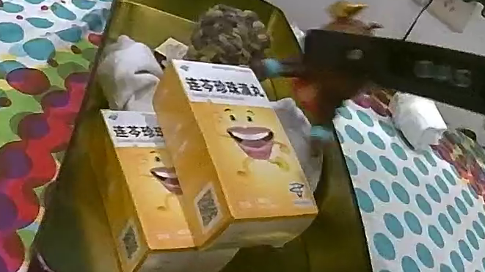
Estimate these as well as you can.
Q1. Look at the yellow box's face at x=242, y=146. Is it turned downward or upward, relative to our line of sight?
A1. upward

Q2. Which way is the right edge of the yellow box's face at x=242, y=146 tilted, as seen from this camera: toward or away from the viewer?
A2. away from the viewer

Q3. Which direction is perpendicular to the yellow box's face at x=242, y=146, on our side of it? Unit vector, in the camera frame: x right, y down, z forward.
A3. [0.48, -0.62, -0.62]

